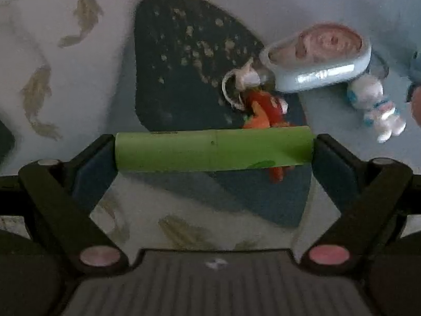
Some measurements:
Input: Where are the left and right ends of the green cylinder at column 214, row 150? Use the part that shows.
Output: column 115, row 150 and column 313, row 146
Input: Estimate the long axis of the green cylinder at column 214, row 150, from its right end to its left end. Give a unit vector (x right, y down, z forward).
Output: (-1.00, 0.02, -0.01)
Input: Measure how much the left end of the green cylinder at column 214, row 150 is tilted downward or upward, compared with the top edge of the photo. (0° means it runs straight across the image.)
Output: 1 degree down.
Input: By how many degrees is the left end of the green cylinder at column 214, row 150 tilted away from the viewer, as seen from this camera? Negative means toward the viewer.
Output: -1
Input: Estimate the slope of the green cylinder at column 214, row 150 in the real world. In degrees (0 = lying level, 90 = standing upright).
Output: 9 degrees.
